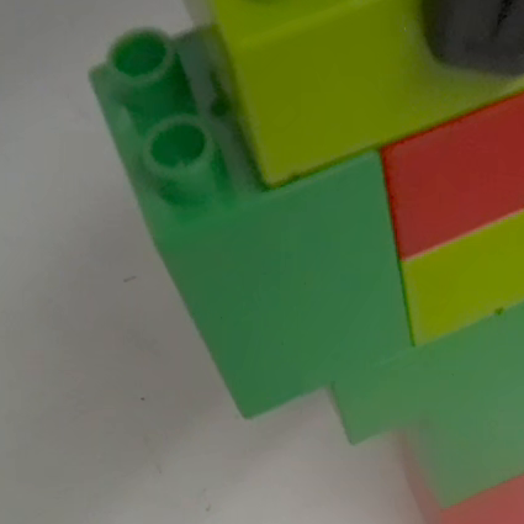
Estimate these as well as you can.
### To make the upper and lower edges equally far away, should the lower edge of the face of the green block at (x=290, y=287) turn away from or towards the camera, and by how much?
turn it towards the camera by 41°

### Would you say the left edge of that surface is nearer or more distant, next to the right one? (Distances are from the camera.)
nearer

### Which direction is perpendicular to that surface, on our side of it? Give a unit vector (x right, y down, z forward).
[0.28, 0.61, -0.74]

